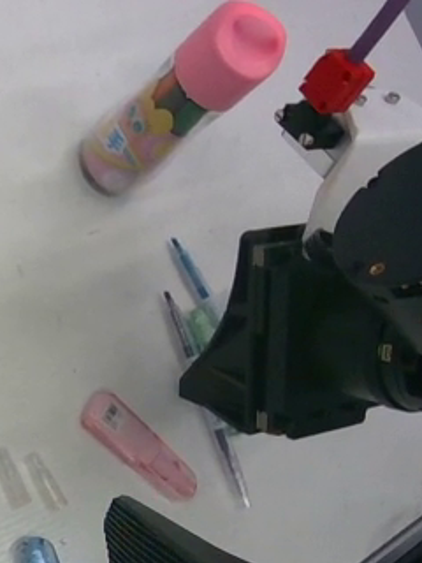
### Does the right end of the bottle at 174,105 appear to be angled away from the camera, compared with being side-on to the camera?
no

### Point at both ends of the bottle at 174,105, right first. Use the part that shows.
277,18 and 87,179

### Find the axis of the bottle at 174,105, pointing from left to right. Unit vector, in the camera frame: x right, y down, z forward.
[0.68, -0.32, -0.66]

